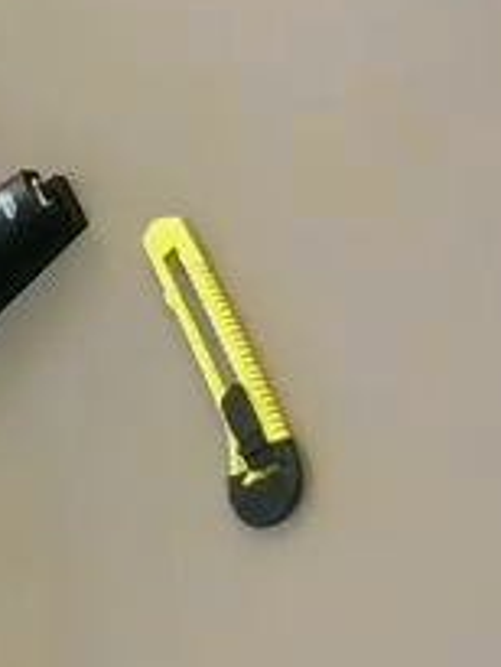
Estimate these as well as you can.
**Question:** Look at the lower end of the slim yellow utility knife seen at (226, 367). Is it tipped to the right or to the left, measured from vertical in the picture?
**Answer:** To the right

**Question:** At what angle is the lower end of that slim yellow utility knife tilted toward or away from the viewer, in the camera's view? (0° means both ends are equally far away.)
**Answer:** Toward the viewer by 26°

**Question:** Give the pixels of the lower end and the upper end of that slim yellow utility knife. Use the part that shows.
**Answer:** (287, 519) and (159, 218)

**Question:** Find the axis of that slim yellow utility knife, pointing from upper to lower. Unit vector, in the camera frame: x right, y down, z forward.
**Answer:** (0.38, 0.81, -0.44)

